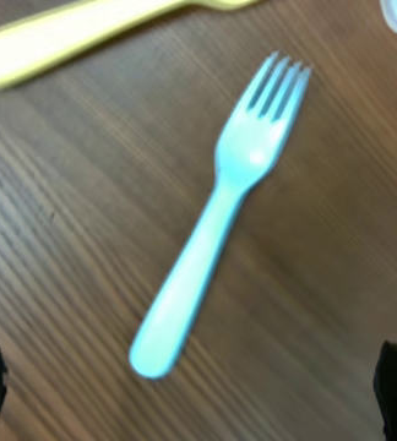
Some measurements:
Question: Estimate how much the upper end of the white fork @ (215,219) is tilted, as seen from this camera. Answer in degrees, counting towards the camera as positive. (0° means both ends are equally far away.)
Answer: 10

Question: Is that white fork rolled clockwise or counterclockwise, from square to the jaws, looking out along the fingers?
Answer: Clockwise.

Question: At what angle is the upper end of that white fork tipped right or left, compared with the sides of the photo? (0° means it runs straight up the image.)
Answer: 25 degrees right.

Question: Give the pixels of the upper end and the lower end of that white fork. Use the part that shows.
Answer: (291,59) and (141,374)

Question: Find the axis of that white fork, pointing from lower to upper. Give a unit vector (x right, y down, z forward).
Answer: (0.42, -0.89, -0.16)

